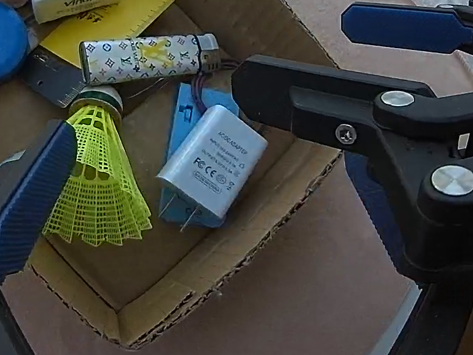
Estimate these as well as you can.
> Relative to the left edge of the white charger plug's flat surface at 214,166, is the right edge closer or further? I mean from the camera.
further
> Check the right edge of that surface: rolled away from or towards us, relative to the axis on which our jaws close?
away
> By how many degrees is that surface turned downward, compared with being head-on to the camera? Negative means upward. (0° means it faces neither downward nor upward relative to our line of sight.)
-4
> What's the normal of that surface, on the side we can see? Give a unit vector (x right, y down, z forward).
[0.42, -0.04, -0.91]
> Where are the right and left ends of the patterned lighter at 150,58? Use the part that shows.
219,49 and 81,67
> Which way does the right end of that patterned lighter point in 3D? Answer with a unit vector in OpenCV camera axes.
[0.75, -0.31, 0.58]
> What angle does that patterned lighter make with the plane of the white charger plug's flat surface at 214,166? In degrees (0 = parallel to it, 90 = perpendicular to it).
11°
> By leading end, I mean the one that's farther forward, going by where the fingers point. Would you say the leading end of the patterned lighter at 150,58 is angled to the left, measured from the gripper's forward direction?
nope
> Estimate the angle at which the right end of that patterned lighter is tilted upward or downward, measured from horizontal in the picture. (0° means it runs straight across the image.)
7° up
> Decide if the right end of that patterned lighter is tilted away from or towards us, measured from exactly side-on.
away
